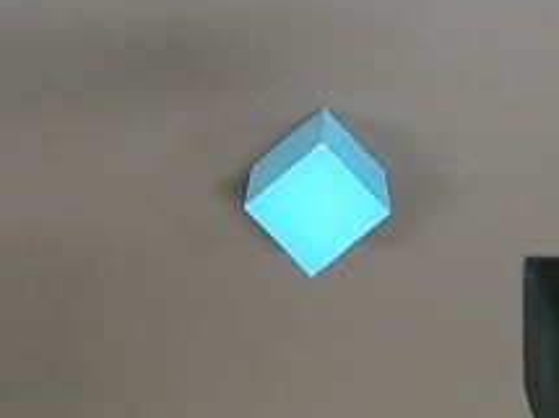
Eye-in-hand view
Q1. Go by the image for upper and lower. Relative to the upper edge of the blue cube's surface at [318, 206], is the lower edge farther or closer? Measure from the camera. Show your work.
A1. Normal (right, down, forward): [-0.06, 0.42, -0.90]
Result: Farther.

